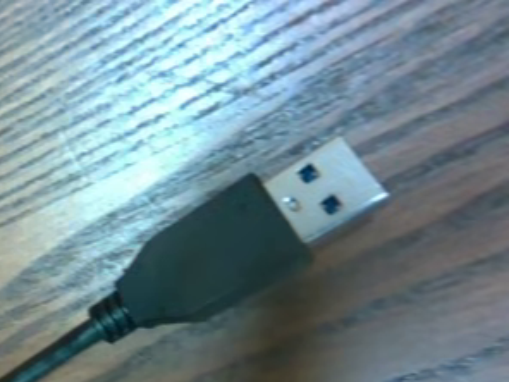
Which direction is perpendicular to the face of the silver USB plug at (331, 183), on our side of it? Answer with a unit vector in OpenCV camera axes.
x=-0.13, y=-0.14, z=-0.98
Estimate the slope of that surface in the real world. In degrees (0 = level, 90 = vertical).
13°
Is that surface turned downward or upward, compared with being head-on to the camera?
up
